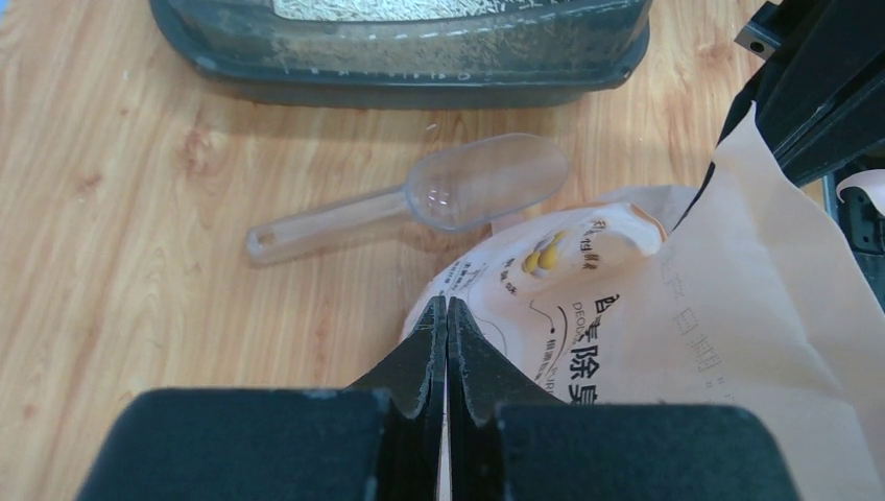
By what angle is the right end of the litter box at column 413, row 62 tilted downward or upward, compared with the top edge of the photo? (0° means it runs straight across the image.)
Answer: 0 deg
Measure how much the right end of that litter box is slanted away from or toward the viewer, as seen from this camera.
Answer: 6 deg away
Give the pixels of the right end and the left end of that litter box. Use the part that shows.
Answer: column 645, row 63 and column 164, row 63
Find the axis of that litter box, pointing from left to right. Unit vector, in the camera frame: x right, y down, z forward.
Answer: [0.99, -0.06, 0.14]
